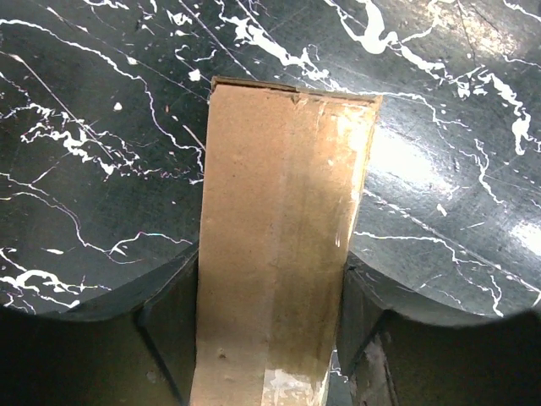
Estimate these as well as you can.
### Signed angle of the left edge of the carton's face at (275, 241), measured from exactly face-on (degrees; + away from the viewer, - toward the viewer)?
3

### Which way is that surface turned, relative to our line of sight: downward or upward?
Down.

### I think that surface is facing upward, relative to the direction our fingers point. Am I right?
Yes.

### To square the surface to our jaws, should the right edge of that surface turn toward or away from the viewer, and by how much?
Turn it 4 degrees away from the viewer.

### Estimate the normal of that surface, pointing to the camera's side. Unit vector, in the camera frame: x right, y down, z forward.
[-0.06, 0.18, -0.98]

